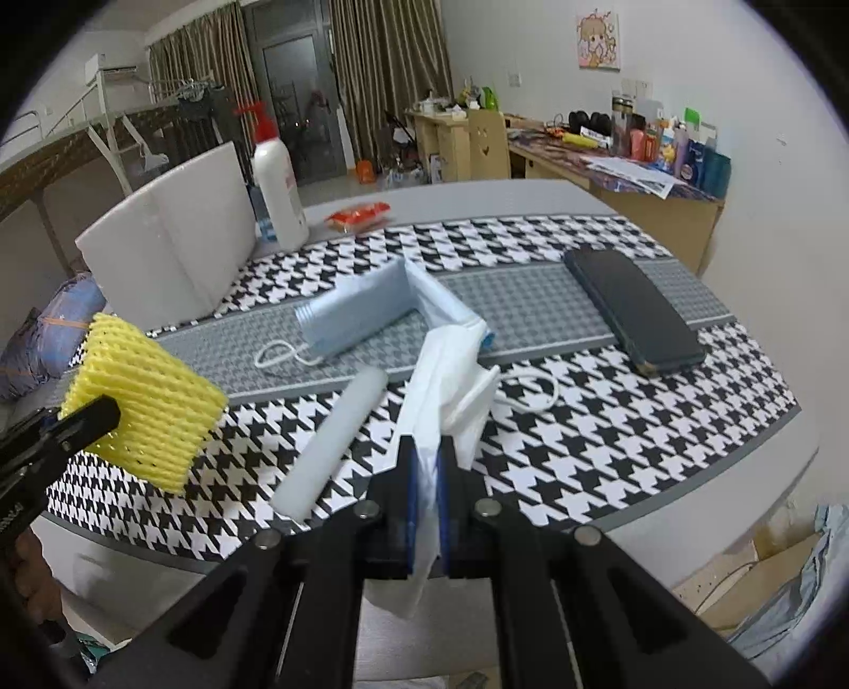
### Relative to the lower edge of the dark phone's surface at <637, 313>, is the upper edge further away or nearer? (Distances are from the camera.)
further away

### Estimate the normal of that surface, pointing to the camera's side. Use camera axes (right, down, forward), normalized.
[-0.10, -0.70, -0.71]

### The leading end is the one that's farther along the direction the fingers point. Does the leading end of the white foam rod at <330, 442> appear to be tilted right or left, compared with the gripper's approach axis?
right

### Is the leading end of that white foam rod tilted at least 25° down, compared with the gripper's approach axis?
no

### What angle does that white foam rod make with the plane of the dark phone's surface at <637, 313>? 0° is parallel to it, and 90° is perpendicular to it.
1°

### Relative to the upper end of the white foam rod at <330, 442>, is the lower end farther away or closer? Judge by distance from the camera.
closer

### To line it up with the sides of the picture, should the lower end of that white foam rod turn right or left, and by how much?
turn it 32° right

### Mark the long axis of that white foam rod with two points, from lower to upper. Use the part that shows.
<283, 517> and <378, 367>

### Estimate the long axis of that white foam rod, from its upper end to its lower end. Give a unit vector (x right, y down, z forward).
[-0.40, 0.67, -0.63]

